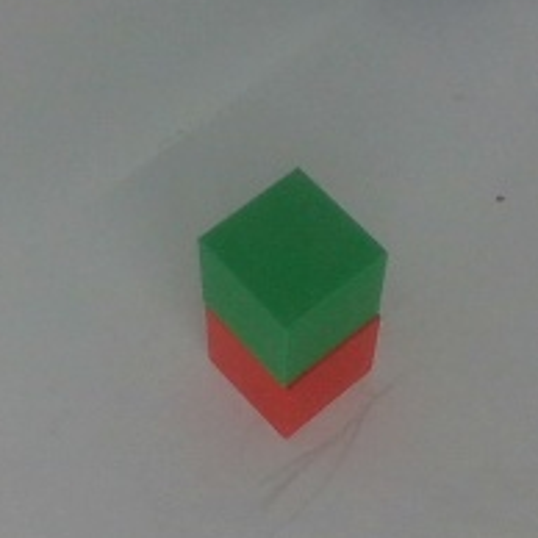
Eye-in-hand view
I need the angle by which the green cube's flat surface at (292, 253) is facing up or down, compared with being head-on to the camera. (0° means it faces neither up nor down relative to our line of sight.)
Up by 26 degrees
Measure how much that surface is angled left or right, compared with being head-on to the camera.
Right by 1 degree
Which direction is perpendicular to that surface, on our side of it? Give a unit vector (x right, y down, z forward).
x=-0.01, y=-0.42, z=-0.91
